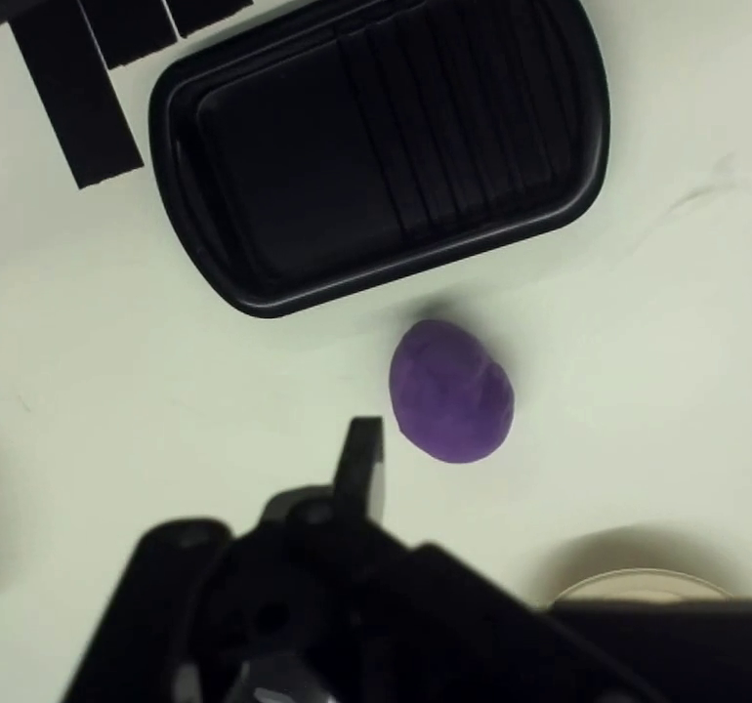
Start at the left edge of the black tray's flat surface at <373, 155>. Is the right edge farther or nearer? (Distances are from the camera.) nearer
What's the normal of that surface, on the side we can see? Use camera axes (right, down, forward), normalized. (-0.26, 0.32, -0.91)
